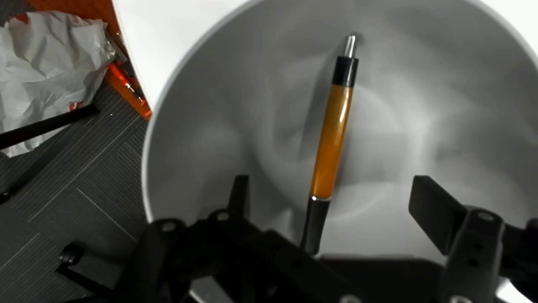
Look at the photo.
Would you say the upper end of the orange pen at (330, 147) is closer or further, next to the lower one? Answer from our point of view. Closer.
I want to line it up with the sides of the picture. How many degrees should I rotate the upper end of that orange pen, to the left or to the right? Turn it 11 deg left.
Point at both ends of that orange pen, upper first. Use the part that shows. (352, 35) and (308, 254)
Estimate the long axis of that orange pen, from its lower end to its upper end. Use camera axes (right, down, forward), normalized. [0.14, -0.95, -0.27]
